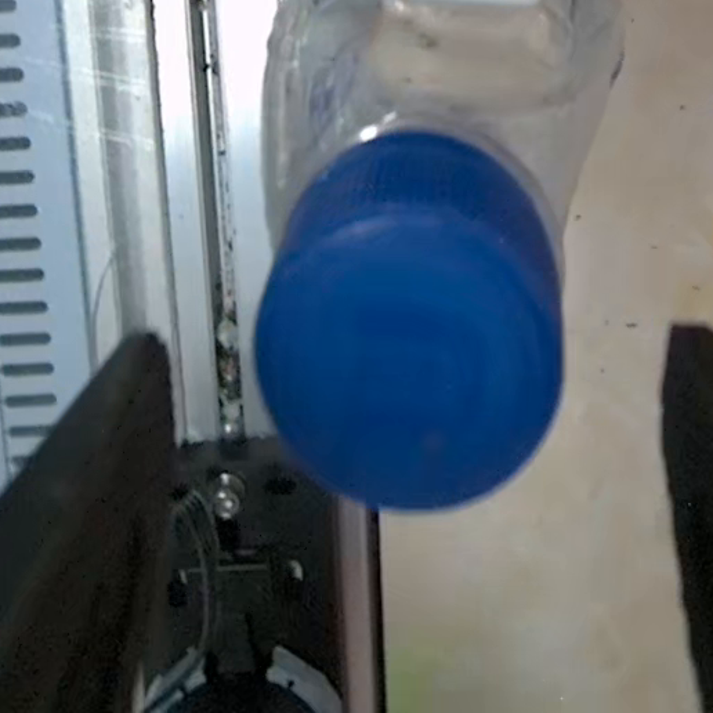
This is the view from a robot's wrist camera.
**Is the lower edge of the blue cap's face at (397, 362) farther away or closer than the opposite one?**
Farther away

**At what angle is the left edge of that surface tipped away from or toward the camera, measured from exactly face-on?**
Away from the camera by 7 deg

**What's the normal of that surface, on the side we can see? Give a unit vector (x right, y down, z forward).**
(-0.13, 0.60, -0.79)

